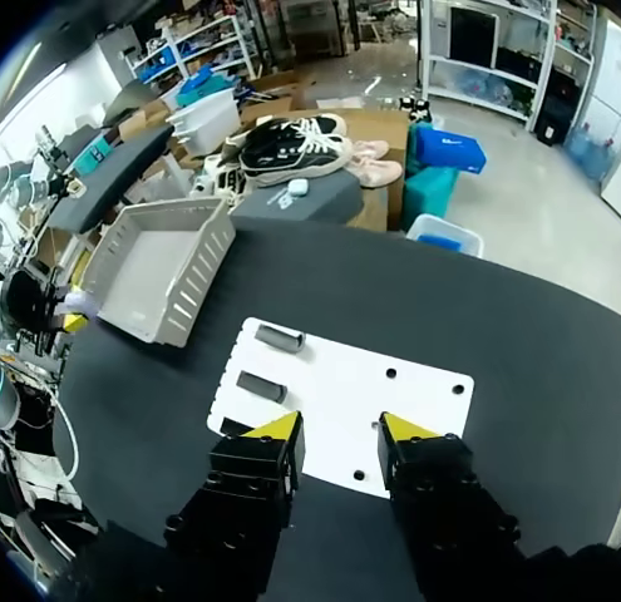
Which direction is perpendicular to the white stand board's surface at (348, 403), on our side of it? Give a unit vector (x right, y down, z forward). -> x=-0.22, y=-0.43, z=-0.87
